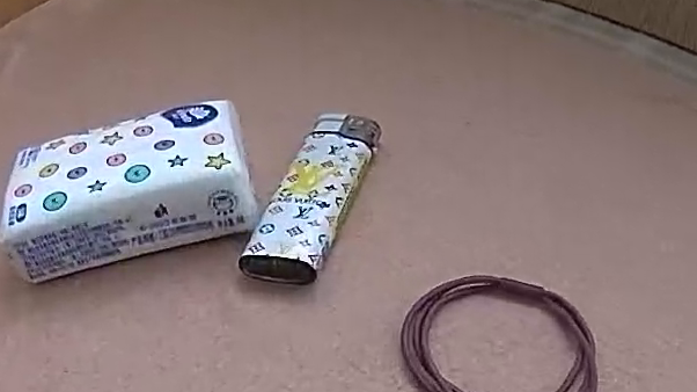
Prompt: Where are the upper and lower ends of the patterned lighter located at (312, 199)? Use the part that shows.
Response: (356, 112) and (269, 287)

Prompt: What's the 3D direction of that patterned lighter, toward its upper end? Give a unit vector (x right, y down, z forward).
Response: [0.25, -0.59, 0.76]

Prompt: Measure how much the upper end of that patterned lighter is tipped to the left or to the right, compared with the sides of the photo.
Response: 26 deg right

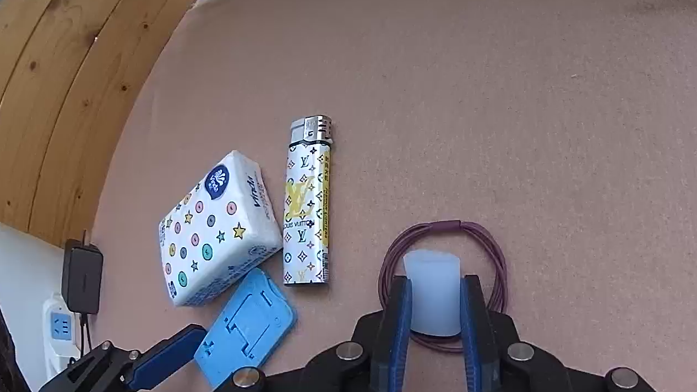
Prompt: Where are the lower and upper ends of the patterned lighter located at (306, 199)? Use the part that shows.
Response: (305, 284) and (313, 114)

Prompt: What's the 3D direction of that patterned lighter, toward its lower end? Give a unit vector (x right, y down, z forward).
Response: [-0.01, 0.95, -0.32]

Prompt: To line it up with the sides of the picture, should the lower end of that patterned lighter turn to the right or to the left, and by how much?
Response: turn it 3 deg right

